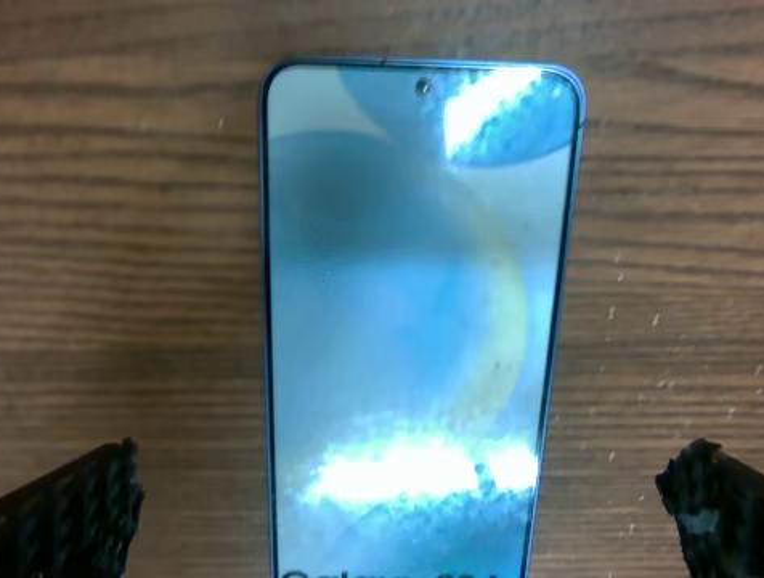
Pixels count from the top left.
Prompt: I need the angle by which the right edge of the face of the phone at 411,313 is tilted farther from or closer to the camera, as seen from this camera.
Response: farther by 4°

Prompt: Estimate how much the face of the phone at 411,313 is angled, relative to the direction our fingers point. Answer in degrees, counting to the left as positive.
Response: -1

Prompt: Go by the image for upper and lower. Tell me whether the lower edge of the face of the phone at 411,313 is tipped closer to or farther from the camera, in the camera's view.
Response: farther

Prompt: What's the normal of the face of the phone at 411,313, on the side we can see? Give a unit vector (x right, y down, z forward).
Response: x=0.01, y=0.26, z=-0.97

